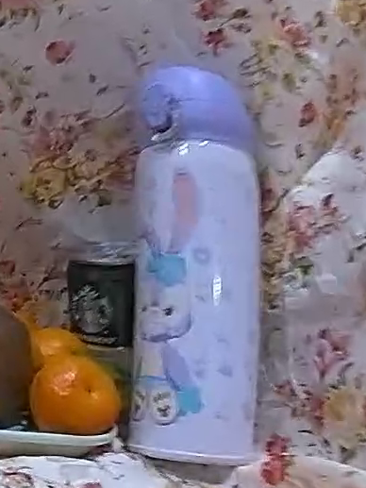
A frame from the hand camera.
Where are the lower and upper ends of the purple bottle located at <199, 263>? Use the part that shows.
<191, 464> and <186, 64>
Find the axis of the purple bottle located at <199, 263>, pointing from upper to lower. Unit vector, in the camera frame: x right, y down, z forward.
(-0.02, 0.98, -0.20)
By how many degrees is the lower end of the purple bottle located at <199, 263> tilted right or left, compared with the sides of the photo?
1 deg right
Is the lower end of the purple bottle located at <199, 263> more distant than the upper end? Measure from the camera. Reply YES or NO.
NO
